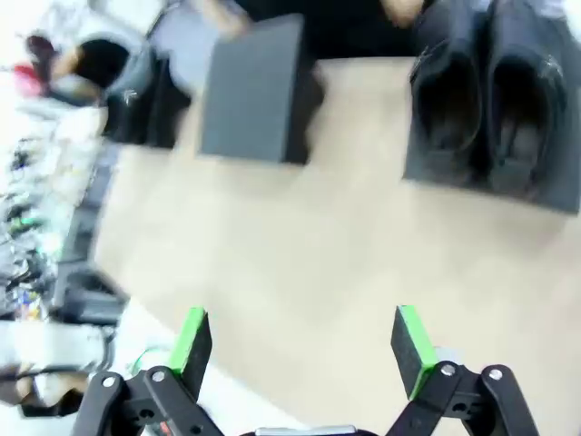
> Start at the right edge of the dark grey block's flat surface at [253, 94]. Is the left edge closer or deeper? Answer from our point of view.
deeper
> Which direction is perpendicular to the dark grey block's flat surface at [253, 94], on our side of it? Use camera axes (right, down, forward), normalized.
[-0.61, 0.01, -0.80]
